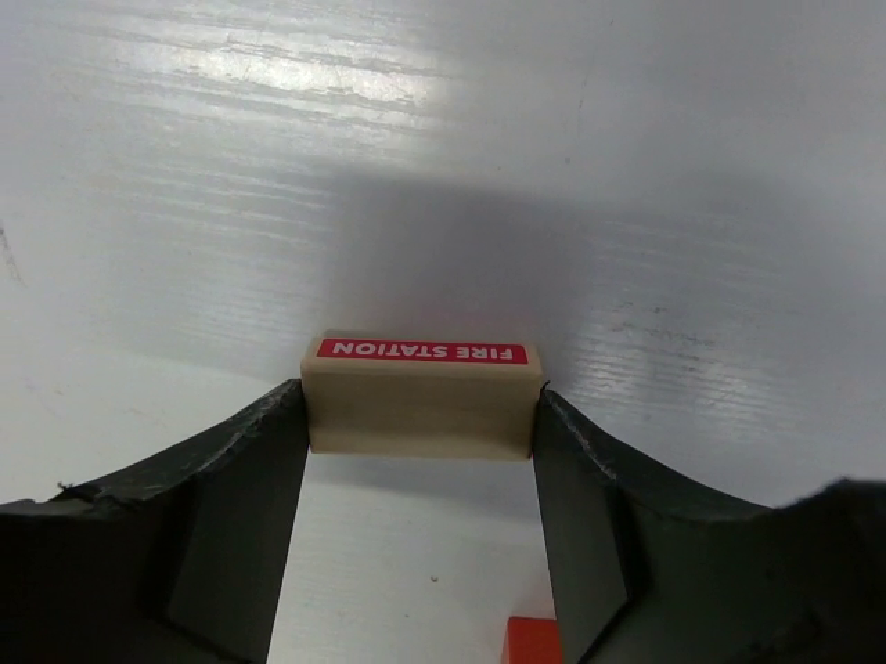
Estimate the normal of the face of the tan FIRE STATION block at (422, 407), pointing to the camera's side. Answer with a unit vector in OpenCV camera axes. x=-0.05, y=0.45, z=-0.89
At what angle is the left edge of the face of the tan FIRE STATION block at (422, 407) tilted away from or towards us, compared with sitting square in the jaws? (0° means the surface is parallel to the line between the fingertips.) 2 degrees away
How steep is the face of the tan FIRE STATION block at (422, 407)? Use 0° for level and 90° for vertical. 1 degree
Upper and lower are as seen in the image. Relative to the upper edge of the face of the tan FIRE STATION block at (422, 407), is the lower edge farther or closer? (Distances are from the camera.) farther
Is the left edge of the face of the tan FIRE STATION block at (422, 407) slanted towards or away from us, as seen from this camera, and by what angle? 6 degrees away
